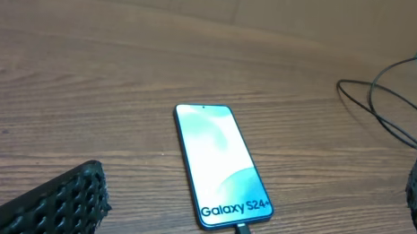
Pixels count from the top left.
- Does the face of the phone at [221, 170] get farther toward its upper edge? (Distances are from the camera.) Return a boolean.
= true
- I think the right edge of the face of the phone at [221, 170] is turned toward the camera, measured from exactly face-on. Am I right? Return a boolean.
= false
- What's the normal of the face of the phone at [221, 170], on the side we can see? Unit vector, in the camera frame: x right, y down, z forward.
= x=0.25, y=-0.72, z=-0.64
